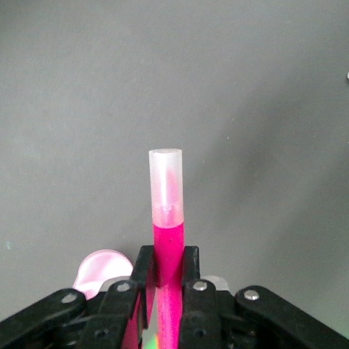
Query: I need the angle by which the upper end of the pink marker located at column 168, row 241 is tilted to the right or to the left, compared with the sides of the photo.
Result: Left by 1 deg.
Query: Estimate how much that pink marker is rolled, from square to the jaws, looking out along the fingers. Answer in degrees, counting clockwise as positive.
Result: 0
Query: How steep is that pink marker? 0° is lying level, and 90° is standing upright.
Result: 9 deg.
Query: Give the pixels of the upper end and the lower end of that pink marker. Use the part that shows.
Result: column 166, row 149 and column 171, row 348
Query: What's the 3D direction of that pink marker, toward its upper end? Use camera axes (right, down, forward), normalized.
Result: [-0.02, -1.00, -0.02]
